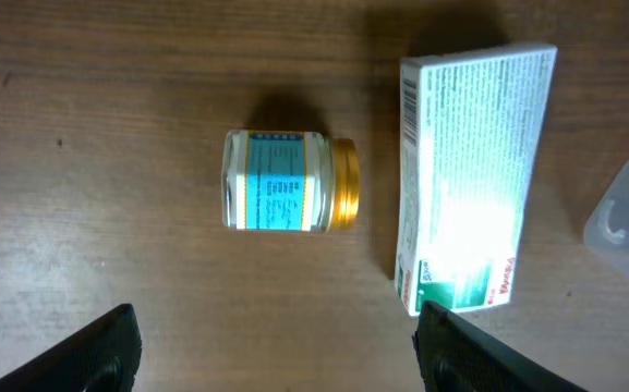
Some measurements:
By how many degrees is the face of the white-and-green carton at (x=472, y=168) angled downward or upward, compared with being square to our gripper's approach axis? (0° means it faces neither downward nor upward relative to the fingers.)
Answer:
up by 3°
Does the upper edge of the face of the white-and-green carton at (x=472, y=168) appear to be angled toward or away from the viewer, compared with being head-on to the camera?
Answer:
toward
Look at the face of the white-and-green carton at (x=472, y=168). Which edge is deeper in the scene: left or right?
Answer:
right
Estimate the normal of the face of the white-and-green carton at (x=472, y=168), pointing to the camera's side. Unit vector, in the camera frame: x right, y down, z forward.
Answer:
x=0.13, y=0.40, z=-0.91
